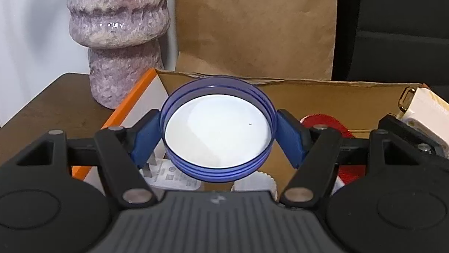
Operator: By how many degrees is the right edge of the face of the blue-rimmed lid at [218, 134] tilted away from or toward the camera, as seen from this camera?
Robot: Toward by 3°.
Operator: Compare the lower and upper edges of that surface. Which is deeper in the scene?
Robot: Upper.
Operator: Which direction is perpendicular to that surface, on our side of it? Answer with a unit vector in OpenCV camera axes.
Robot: [-0.02, -0.53, -0.85]
